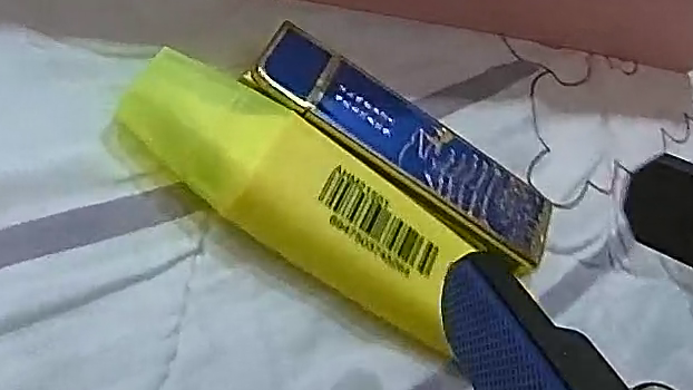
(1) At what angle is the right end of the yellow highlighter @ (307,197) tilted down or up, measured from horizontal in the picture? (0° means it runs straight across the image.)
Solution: Down by 36°.
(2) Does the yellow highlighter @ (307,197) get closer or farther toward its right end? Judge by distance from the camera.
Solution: Farther.
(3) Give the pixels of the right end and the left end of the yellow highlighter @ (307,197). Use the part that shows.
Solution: (475,319) and (139,74)
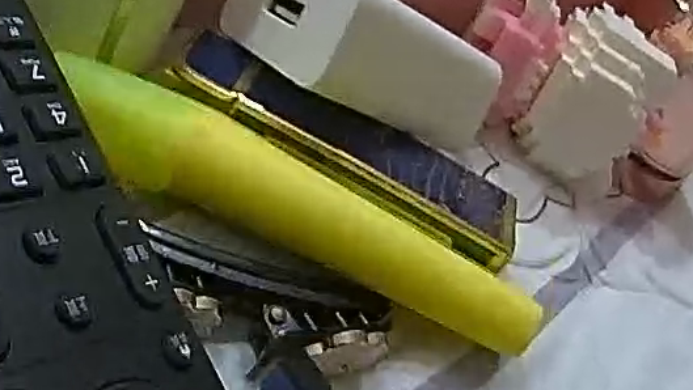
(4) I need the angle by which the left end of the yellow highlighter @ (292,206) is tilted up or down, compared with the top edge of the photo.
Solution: Up by 28°.
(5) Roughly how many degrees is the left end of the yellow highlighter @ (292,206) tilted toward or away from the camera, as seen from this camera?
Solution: Toward the camera by 6°.
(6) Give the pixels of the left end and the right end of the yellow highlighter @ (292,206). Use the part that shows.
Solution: (42,77) and (535,341)
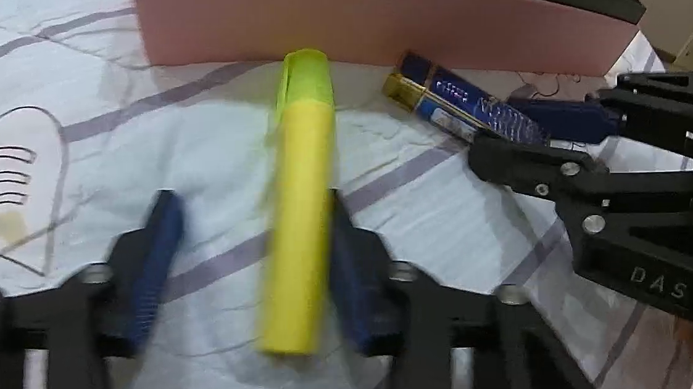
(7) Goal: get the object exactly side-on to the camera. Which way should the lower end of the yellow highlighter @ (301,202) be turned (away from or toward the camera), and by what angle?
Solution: Turn it away from the camera by 23°.
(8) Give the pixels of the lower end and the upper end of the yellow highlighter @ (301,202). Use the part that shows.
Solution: (288,354) and (306,49)
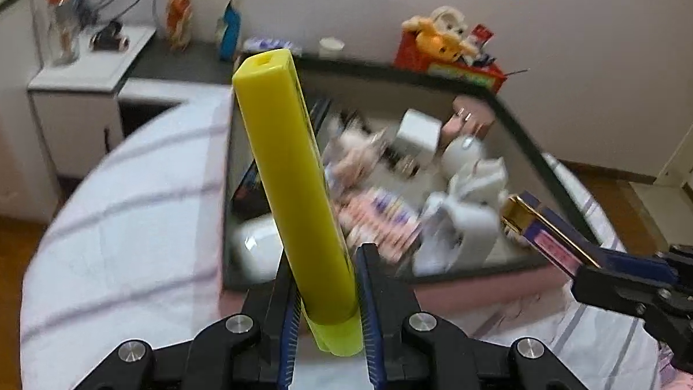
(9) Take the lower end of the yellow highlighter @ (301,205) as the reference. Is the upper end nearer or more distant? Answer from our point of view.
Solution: Nearer.
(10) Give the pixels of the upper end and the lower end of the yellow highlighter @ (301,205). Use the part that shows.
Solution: (261,52) and (345,356)
